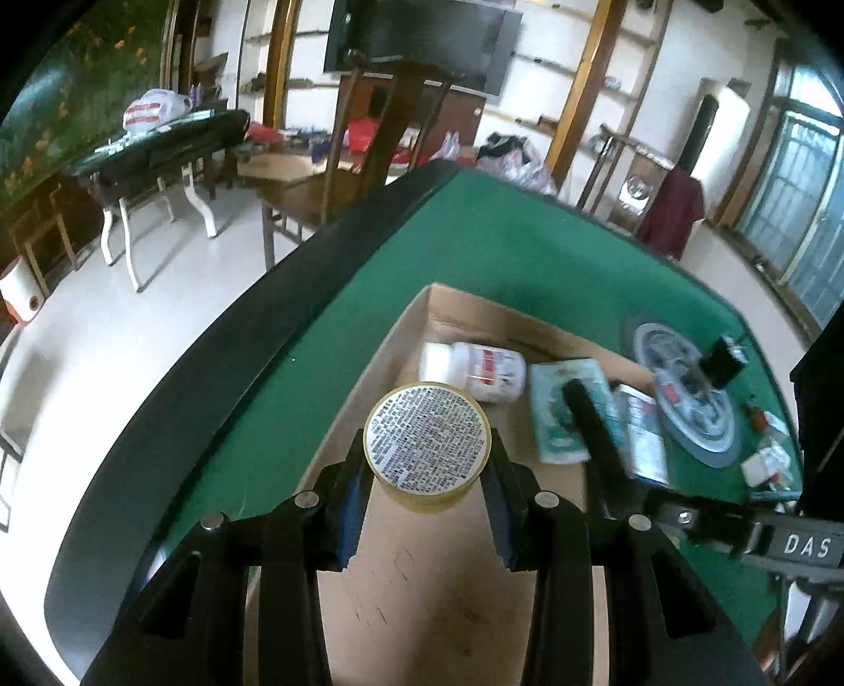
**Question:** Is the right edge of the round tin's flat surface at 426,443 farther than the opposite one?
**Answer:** No.

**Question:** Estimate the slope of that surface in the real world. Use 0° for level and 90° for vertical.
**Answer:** 19°.

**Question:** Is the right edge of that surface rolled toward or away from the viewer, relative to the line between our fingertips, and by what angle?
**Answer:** Toward by 9°.

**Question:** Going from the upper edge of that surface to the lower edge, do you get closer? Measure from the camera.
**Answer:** Yes.

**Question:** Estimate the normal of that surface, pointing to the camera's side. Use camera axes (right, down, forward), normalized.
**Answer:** [-0.14, -0.72, -0.68]

